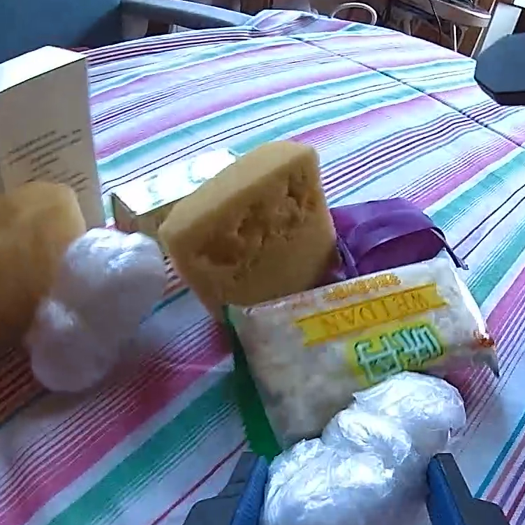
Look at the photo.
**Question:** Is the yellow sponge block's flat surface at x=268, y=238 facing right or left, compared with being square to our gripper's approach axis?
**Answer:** Right.

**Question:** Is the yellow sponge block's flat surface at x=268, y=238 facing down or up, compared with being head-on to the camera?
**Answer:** Down.

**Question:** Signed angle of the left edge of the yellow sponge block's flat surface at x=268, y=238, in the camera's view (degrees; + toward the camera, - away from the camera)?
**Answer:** 35

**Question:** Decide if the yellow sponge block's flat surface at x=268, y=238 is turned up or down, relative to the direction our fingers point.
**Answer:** Down.

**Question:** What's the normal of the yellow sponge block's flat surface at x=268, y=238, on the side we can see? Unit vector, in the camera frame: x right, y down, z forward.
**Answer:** x=0.55, y=0.22, z=-0.80

